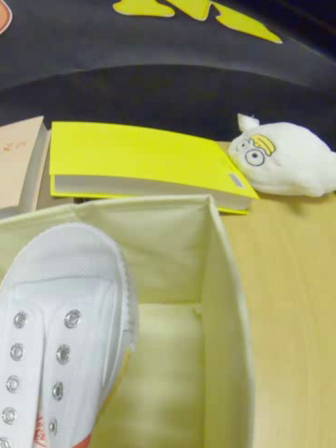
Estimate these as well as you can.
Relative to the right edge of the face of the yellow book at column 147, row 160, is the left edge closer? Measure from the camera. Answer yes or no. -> Yes.
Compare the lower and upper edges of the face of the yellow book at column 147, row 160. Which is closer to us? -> Lower.
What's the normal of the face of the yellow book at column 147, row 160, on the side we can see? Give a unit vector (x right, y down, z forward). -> (0.33, -0.66, -0.67)
